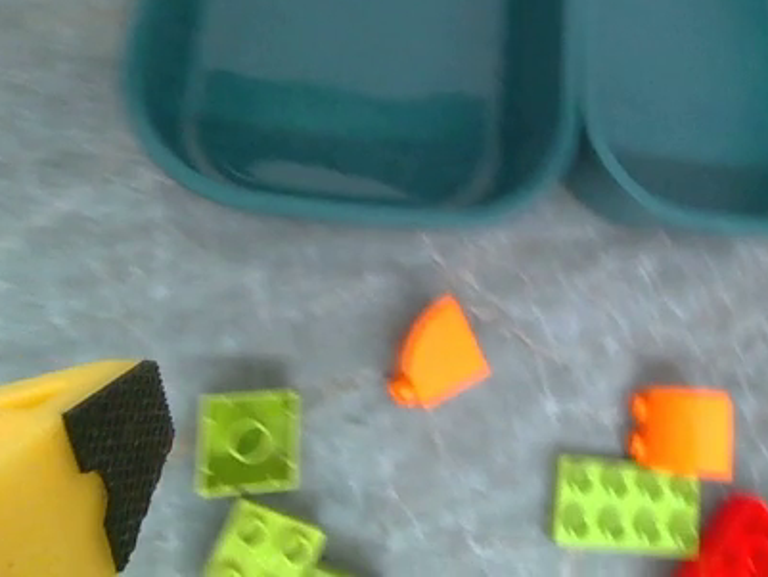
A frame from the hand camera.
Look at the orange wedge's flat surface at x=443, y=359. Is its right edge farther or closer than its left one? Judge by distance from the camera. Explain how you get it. Normal (right, down, forward): (0.14, -0.12, -0.98)
Result: Farther.
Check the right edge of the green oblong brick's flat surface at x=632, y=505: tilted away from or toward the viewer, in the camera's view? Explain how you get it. Normal (right, down, forward): (0.14, -0.14, -0.98)
Result: Away from the viewer.
